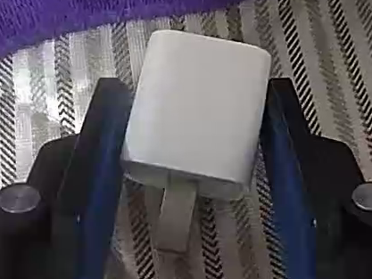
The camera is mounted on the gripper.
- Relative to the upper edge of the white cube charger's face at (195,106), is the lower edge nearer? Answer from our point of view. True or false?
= True
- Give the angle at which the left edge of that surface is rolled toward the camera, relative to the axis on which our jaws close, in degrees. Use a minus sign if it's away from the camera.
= 3
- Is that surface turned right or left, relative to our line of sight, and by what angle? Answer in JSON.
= {"direction": "right", "degrees": 4}
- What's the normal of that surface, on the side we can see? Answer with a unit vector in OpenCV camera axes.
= [0.06, -0.16, -0.98]
